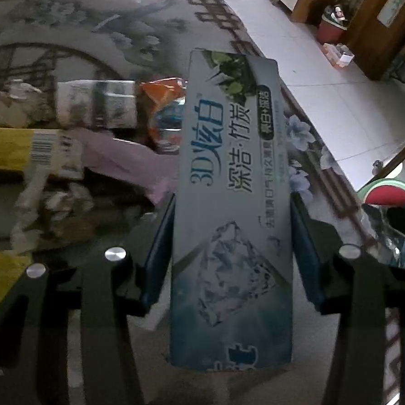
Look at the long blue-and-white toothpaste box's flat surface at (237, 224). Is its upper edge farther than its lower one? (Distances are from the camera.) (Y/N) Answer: Y
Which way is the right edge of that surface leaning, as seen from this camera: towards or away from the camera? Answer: Away.
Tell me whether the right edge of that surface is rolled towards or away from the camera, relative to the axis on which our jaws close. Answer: Away.
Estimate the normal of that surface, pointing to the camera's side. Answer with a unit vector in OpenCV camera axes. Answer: [0.16, -0.25, -0.95]
